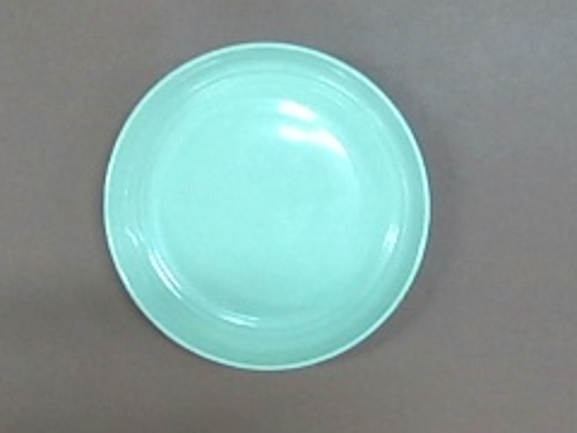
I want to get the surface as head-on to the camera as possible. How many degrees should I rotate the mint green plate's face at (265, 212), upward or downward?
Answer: Turn it 4° upward.
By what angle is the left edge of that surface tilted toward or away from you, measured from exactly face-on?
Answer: 4° away from me.
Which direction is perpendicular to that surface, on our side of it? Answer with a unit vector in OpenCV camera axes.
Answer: (-0.05, 0.07, -1.00)
